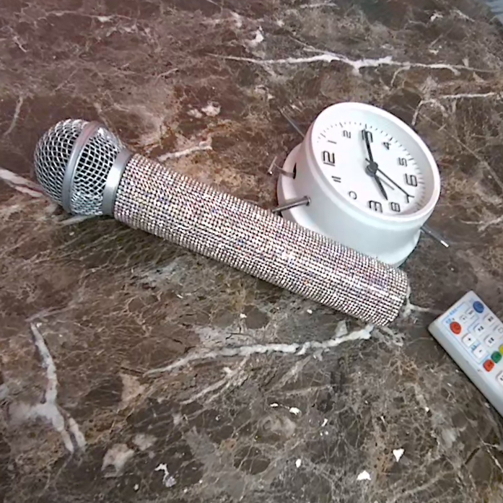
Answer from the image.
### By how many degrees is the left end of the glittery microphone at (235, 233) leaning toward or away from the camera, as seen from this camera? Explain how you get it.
Ends: left (36, 146); right (404, 307)
Axis, right to left (right, down, forward): [-0.93, -0.37, -0.07]
Result: 2 deg toward

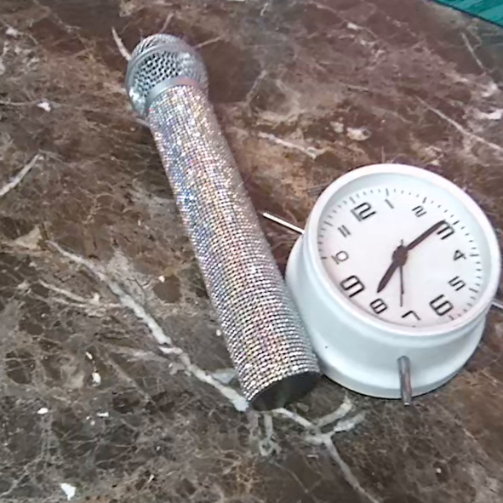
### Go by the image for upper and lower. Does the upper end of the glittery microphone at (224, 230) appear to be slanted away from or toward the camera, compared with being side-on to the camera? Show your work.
Ends: upper (152, 35); lower (288, 402)
Axis, lower to upper (right, down, forward): [-0.32, -0.79, 0.53]
Result: away

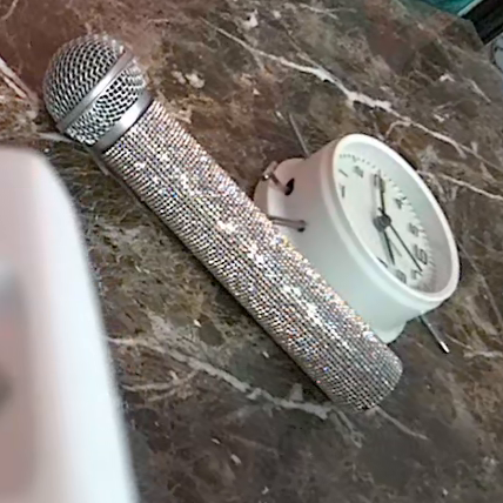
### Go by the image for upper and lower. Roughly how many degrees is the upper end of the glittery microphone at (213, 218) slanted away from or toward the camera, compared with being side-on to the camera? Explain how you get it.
Ends: upper (57, 53); lower (384, 401)
Axis, lower to upper (right, down, forward): [-0.66, -0.68, -0.32]
Result: 17 deg toward

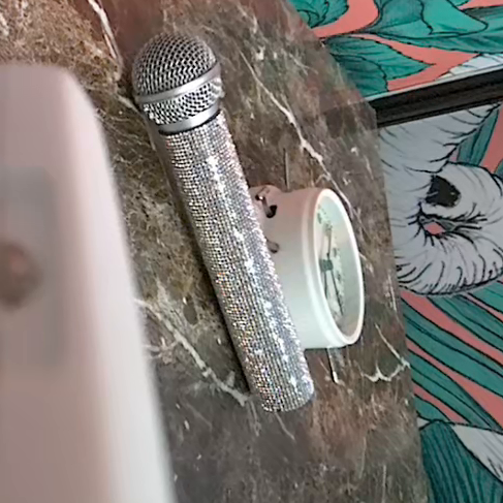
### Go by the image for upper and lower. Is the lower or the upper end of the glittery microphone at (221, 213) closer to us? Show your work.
Ends: lower (285, 410); upper (162, 34)
Axis, upper to lower (right, down, forward): [0.26, 0.84, 0.48]
Result: upper

